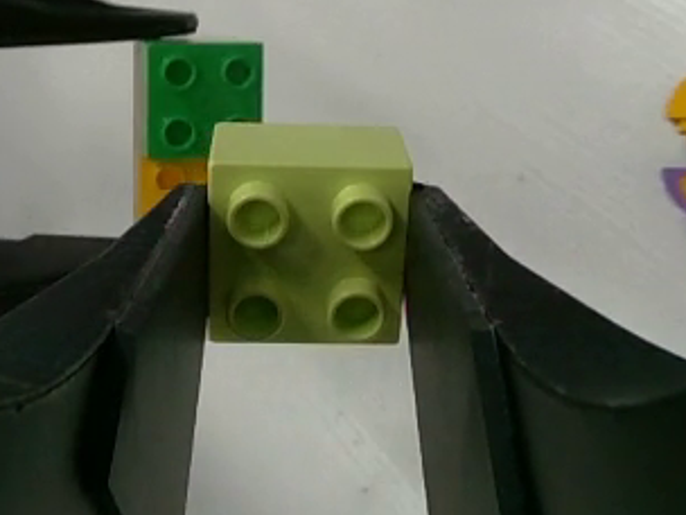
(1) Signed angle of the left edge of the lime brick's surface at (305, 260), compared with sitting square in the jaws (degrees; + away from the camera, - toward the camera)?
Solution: -1
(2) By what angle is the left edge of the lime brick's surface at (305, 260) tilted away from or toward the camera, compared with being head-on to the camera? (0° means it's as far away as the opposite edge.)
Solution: 0°
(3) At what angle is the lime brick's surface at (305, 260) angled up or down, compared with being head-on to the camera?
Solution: down by 25°
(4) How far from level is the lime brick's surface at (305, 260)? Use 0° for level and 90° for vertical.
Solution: 48°
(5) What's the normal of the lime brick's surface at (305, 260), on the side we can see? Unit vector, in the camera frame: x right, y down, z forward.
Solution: x=0.03, y=0.42, z=-0.91
